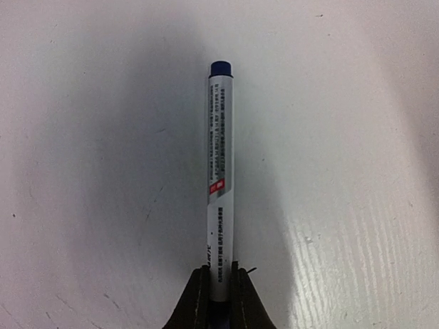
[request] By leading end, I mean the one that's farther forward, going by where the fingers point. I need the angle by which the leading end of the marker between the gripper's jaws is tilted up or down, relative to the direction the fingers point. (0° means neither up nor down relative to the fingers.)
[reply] 60° up
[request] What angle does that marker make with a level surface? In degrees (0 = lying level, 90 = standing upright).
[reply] 1°
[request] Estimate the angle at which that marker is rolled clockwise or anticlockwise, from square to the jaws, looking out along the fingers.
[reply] 0°
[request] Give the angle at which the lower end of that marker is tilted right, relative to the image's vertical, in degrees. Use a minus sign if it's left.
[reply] 0
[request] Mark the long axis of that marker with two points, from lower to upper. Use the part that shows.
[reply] (220, 301) and (219, 61)
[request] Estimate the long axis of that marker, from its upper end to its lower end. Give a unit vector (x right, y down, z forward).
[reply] (0.00, 1.00, -0.04)
